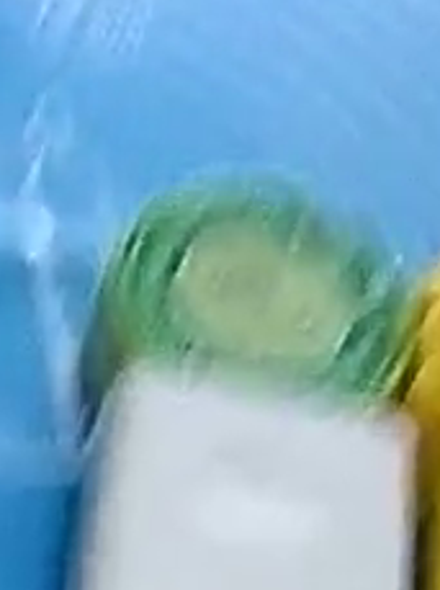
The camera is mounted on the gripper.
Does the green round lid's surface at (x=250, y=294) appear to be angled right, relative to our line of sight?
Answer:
yes
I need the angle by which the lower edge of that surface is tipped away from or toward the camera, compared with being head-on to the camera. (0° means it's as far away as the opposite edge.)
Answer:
toward the camera by 42°
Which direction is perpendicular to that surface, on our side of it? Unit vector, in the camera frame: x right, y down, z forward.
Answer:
(0.24, -0.64, -0.73)
